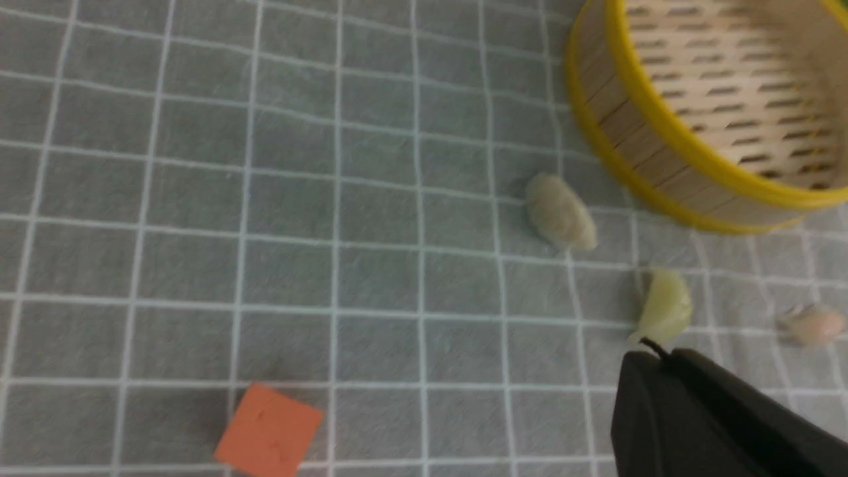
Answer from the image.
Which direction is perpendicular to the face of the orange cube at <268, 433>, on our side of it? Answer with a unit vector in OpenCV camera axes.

(0.27, -0.29, -0.92)

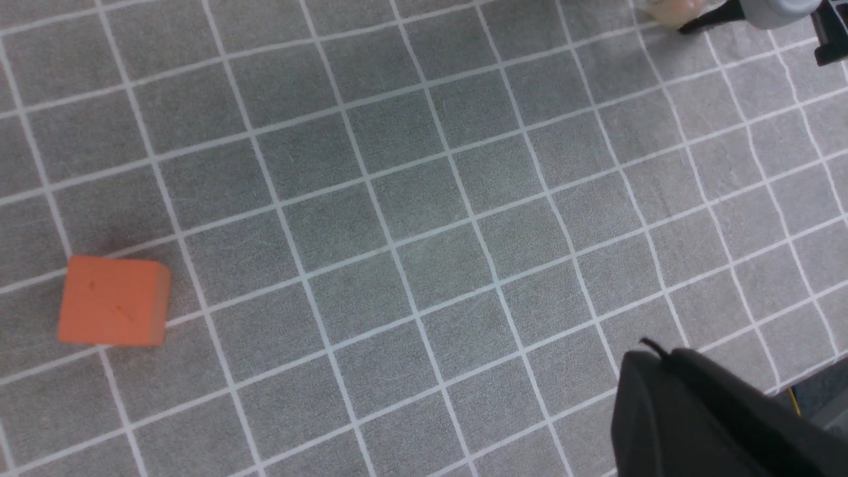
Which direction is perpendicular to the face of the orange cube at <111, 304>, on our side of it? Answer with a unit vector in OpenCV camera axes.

(0.23, -0.12, -0.96)

